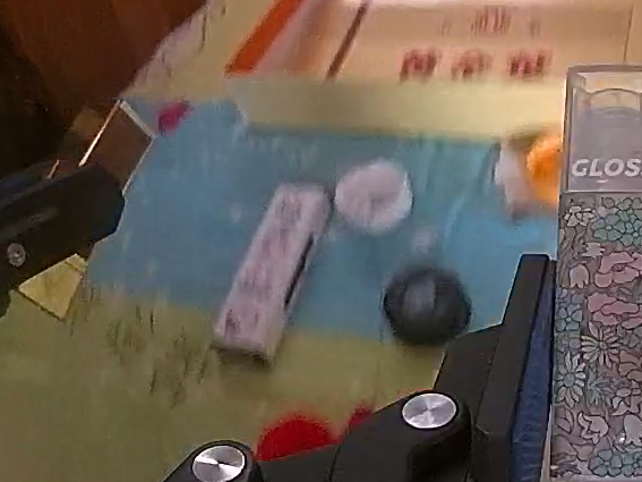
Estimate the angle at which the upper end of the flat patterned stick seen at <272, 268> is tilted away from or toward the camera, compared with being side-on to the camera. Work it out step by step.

Ends: upper <309, 179>; lower <239, 358>
Axis, lower to upper (right, down, forward): [0.32, -0.80, 0.50]
Result: away by 27 degrees

